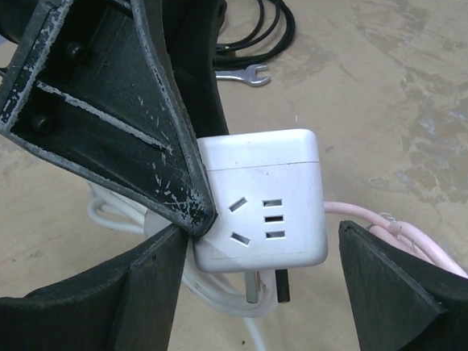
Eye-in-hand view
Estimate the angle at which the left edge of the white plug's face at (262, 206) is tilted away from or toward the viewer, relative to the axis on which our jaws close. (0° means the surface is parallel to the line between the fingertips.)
1° toward

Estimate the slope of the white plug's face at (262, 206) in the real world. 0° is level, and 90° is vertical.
29°

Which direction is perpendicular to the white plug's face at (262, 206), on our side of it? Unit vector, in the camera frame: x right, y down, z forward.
[-0.07, -0.02, -1.00]

